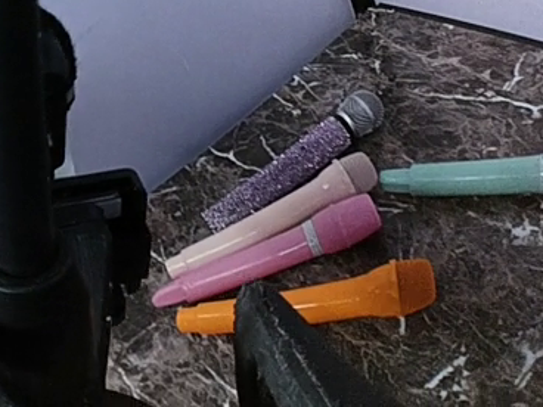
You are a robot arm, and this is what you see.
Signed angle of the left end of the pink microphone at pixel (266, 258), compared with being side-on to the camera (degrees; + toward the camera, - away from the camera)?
-9

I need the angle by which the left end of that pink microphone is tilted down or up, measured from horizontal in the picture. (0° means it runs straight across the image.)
Down by 21 degrees.

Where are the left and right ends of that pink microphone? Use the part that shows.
(151, 298) and (377, 210)

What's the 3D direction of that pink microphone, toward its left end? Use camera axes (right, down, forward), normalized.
(-0.92, 0.38, 0.10)

